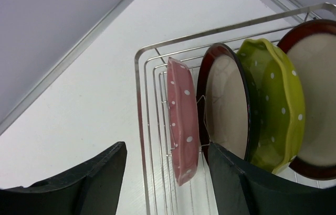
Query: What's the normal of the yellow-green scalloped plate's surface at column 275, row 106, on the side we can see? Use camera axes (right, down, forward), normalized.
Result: (-1.00, 0.06, 0.03)
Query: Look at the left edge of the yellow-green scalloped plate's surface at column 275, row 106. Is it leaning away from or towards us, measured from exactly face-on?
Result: away
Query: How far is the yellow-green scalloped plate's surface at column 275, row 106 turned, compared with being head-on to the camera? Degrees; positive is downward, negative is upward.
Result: 7
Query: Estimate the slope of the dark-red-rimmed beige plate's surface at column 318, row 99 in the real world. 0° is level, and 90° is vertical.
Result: 68°
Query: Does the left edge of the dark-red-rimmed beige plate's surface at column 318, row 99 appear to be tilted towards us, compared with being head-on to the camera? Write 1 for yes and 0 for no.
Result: 0
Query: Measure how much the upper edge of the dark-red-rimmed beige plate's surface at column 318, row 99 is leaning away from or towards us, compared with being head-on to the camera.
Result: 1° towards
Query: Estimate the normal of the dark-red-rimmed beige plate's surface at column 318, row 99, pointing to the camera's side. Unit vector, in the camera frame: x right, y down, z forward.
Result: (-0.99, 0.04, -0.10)
